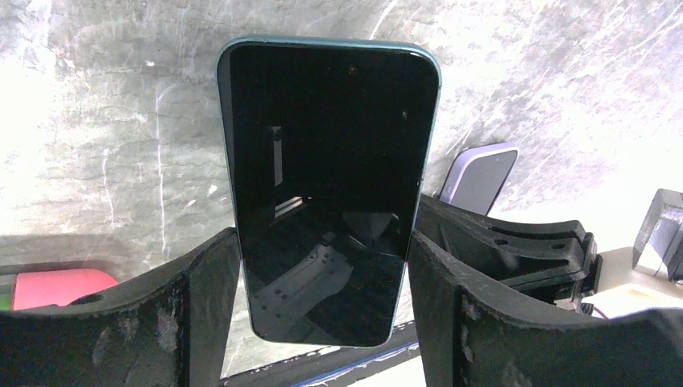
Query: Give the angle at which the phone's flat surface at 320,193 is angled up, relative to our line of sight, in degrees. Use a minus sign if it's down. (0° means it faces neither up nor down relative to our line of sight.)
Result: -30
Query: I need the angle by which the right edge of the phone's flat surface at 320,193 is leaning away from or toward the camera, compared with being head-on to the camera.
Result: 3° toward the camera
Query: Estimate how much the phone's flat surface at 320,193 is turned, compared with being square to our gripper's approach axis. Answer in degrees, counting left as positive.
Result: -1
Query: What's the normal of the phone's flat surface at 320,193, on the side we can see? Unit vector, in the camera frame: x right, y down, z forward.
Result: [0.01, 0.49, -0.87]
